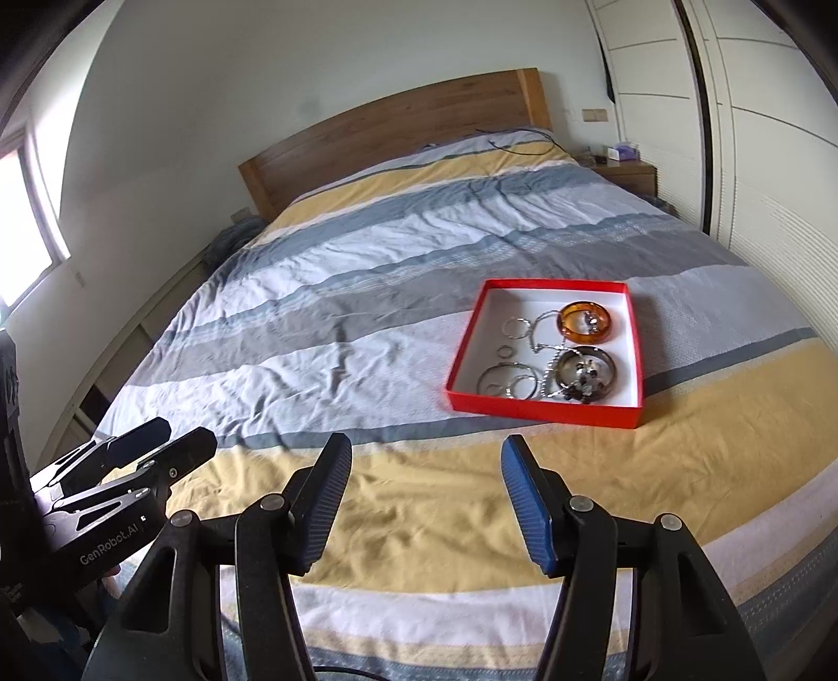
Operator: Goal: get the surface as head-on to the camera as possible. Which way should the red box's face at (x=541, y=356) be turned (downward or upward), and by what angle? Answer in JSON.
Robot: {"turn": "down", "degrees": 43}
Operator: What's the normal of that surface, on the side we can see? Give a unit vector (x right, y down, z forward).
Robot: [-0.31, -0.72, -0.63]
